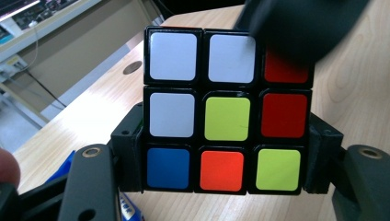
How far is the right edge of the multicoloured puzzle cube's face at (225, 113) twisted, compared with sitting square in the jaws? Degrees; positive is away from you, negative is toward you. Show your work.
Normal (right, down, forward): x=-0.05, y=0.10, z=-0.99
Line between the fingertips: x=1.00, y=0.00, z=0.00
Result: -3

